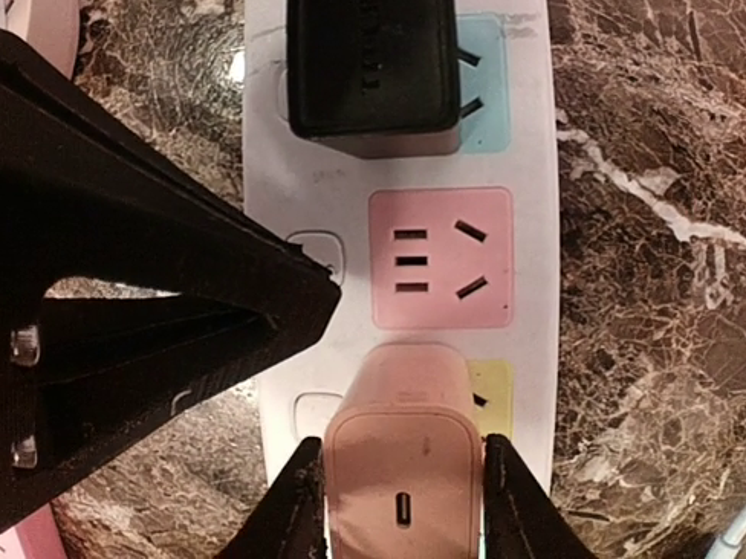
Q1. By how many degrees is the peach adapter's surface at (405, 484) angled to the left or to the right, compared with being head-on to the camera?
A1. Left by 2°.

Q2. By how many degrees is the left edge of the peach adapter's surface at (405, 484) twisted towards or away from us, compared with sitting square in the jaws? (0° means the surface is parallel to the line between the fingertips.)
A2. Away by 2°.

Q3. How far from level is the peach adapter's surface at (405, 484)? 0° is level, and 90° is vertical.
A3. 7°.

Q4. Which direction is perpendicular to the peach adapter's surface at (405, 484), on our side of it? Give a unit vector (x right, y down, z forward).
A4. x=-0.09, y=0.05, z=-0.99

